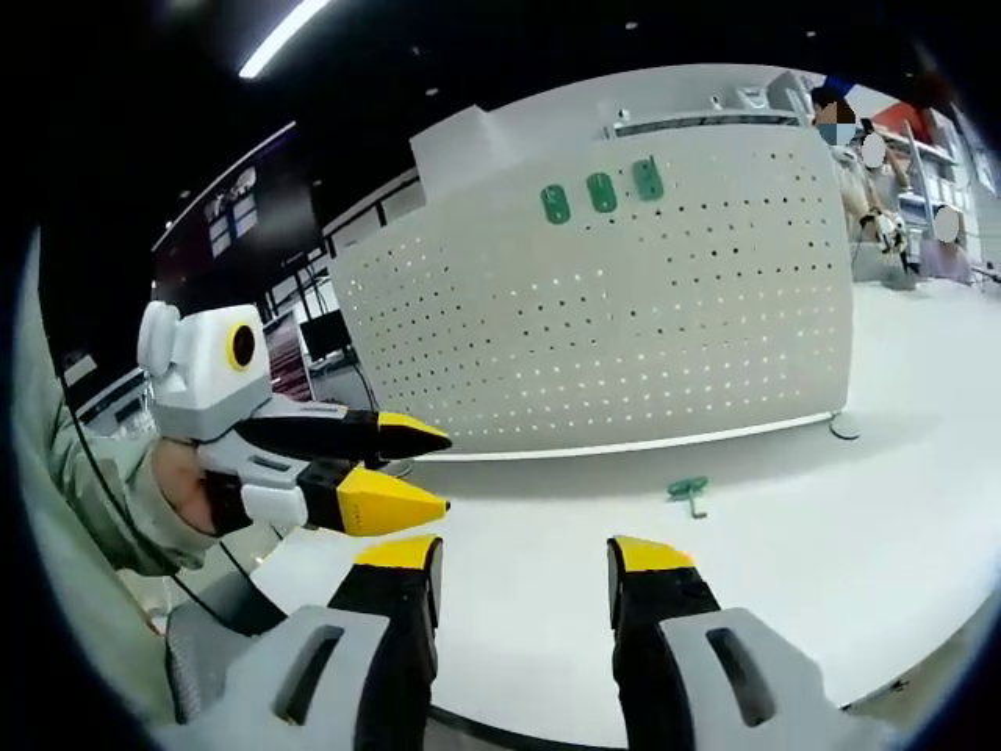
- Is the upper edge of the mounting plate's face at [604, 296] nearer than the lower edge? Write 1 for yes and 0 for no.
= 1
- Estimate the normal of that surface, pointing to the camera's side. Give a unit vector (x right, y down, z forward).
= x=-0.36, y=0.40, z=-0.84
